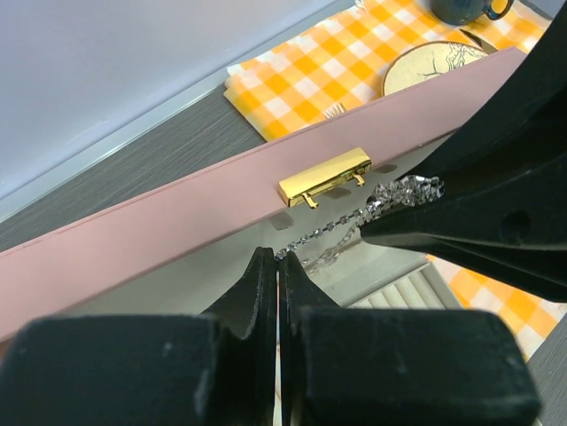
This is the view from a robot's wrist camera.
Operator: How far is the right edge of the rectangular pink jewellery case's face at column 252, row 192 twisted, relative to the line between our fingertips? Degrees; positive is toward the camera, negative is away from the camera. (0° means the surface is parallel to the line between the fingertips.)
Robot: 0
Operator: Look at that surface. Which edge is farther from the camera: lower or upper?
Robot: the upper edge
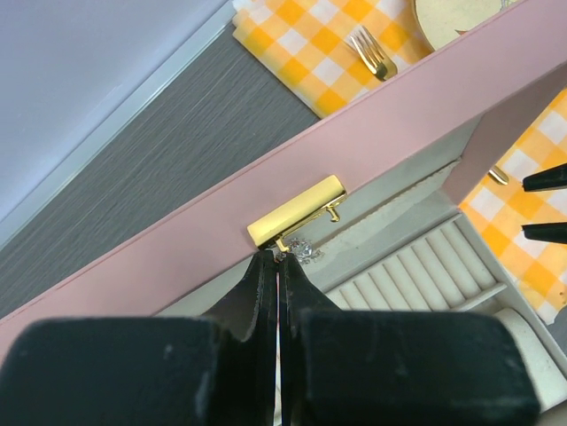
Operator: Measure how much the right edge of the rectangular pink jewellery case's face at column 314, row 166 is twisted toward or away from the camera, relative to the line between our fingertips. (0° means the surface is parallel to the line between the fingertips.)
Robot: 10° toward the camera
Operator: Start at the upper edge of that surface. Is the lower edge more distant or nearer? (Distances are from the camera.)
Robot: nearer
